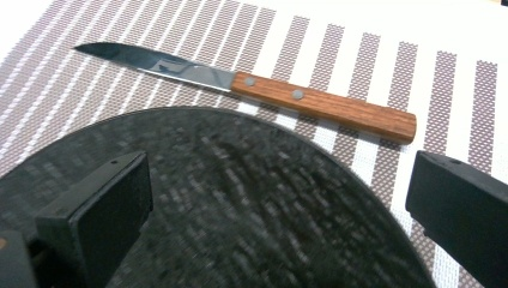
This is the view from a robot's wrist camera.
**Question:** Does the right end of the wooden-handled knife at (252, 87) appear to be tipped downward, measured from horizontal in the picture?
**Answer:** Yes.

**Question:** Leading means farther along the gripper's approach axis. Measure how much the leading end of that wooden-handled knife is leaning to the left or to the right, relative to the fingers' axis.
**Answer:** Left by 72 deg.

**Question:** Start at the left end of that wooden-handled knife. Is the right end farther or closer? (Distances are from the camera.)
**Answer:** Closer.

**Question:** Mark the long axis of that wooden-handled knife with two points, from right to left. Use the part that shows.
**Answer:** (416, 129) and (75, 42)

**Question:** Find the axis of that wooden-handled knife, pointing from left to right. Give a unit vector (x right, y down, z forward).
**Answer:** (0.93, 0.29, -0.23)

